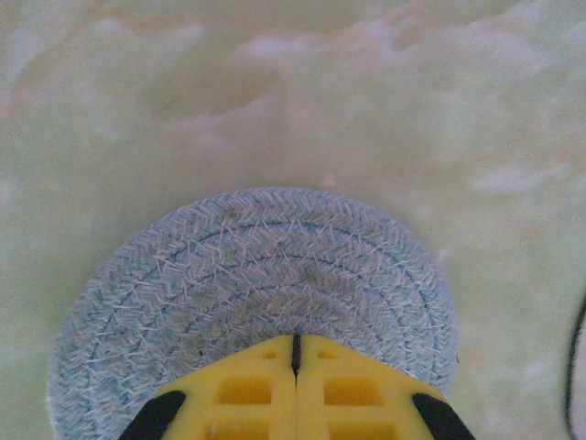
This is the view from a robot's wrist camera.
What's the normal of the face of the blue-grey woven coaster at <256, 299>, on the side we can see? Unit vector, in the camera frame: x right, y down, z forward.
[0.13, 0.22, -0.97]
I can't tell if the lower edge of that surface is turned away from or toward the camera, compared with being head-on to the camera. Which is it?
Away
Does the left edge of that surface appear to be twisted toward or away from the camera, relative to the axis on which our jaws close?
Toward
